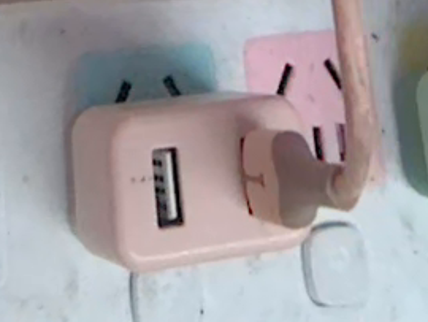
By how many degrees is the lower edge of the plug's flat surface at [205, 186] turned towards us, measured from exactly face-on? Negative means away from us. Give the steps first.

Normal (right, down, forward): x=0.29, y=0.07, z=-0.95
Result: -6

